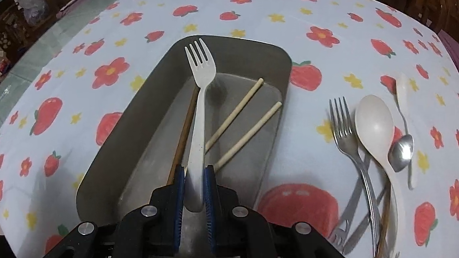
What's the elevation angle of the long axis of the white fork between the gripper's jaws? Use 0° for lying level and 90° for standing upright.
8°.

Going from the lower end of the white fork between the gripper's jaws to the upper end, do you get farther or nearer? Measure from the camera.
Farther.

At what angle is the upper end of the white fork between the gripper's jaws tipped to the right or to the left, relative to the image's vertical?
To the right by 4°.

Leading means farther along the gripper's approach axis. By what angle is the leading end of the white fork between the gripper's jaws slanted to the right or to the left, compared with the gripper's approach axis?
To the right by 5°.

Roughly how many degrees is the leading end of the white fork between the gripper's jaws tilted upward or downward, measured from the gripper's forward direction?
Upward by 34°.

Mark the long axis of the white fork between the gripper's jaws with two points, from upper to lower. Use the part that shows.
(205, 39) and (192, 212)

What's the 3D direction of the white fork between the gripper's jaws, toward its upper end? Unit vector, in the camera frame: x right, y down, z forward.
x=-0.04, y=-0.77, z=0.63

